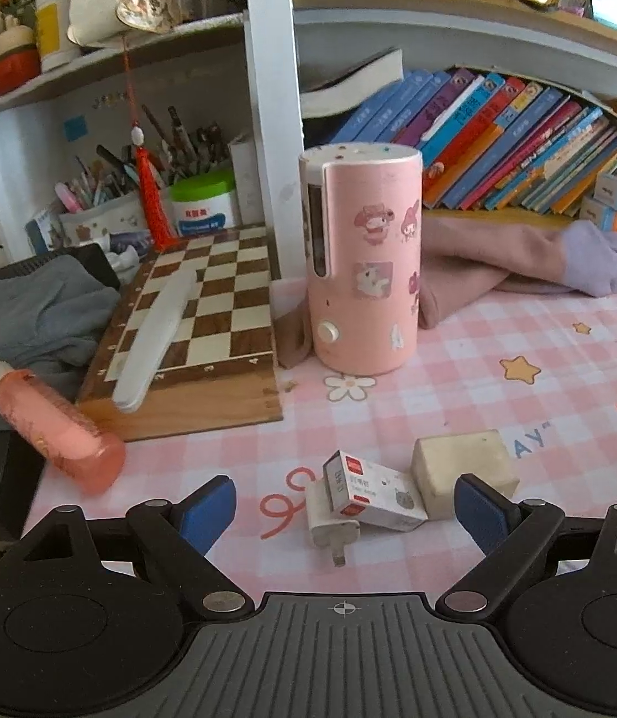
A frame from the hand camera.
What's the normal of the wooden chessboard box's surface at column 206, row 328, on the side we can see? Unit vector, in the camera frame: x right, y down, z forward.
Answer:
[-0.08, -0.78, -0.62]
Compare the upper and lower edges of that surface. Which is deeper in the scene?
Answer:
Upper
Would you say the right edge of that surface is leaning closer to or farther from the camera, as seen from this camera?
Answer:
Closer
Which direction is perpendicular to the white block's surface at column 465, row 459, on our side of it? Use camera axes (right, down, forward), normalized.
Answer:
[-0.08, -0.74, -0.67]
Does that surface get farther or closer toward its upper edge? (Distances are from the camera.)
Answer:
Farther
